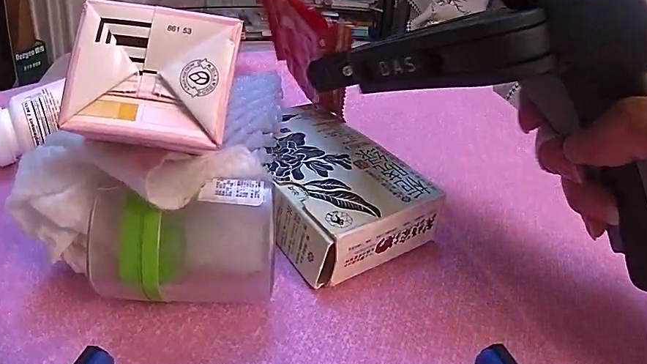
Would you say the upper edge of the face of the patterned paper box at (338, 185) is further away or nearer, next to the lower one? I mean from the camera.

Further away.

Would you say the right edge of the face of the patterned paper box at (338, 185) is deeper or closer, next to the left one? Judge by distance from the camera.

Deeper.

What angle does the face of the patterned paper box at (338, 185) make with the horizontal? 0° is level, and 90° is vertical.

1 degree.

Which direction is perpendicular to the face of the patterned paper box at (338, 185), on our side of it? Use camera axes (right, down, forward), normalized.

x=0.09, y=-0.82, z=-0.57

